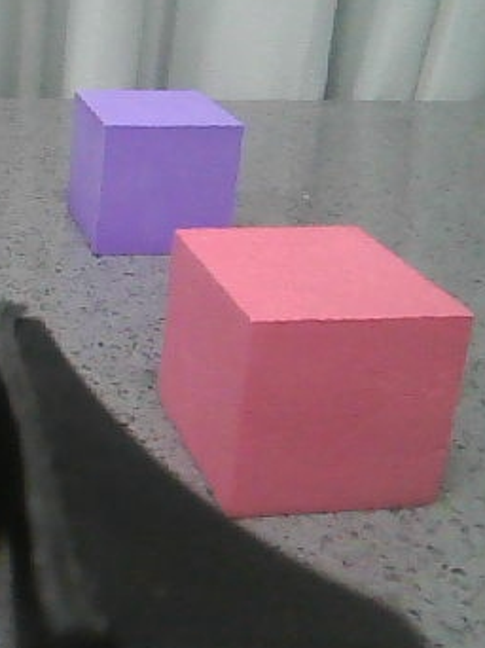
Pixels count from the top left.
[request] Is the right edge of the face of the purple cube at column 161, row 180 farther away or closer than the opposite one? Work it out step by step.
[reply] Normal (right, down, forward): (0.34, 0.48, -0.81)
Result: farther away
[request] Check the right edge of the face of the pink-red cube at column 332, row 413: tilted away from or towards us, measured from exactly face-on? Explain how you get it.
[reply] Normal (right, down, forward): (0.36, 0.47, -0.81)
Result: away
